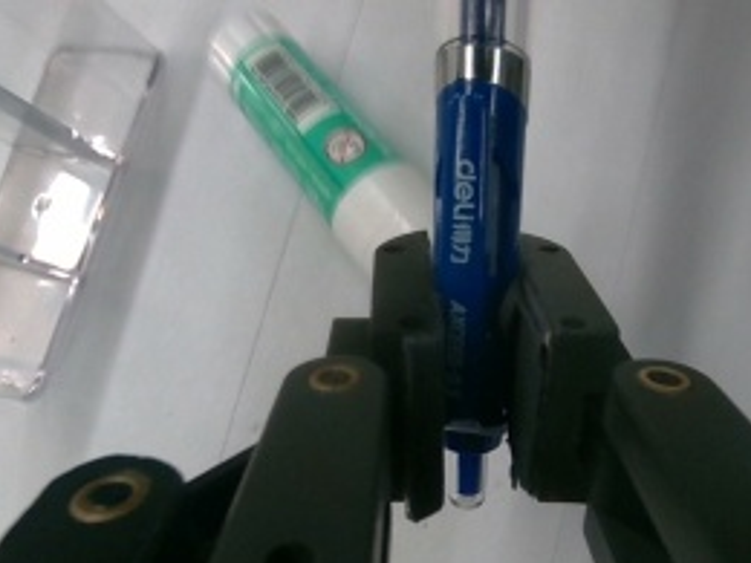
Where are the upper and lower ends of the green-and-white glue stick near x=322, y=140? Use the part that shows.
x=226, y=21 and x=406, y=244

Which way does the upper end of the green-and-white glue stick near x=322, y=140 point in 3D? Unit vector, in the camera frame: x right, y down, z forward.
[-0.52, -0.70, 0.49]

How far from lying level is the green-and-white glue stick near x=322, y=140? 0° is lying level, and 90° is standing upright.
0°

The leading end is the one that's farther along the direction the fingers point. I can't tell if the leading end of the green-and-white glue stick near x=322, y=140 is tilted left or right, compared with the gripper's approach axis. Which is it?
Left

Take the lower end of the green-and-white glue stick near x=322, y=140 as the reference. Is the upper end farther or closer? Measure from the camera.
Farther

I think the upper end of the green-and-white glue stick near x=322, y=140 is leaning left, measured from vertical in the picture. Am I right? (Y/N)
Y

